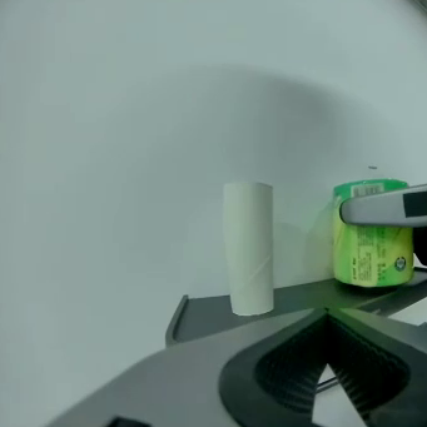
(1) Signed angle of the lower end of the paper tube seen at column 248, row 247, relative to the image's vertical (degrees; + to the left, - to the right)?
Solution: -3
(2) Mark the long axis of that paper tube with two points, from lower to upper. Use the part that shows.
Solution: column 253, row 315 and column 247, row 182
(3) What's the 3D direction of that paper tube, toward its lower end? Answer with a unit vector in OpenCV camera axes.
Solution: [0.00, 1.00, -0.09]
